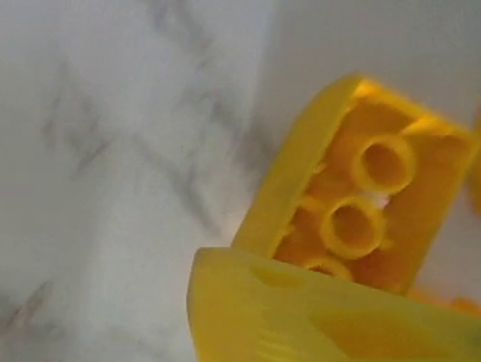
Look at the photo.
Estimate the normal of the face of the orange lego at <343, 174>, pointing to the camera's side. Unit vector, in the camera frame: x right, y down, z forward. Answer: [0.28, 0.08, -0.96]
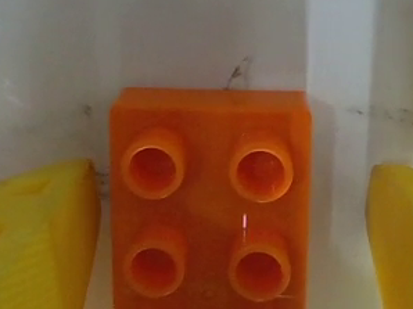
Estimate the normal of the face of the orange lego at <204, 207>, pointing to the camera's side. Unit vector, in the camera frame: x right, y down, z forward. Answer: [-0.08, 0.34, -0.94]
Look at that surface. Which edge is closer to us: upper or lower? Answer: Upper.
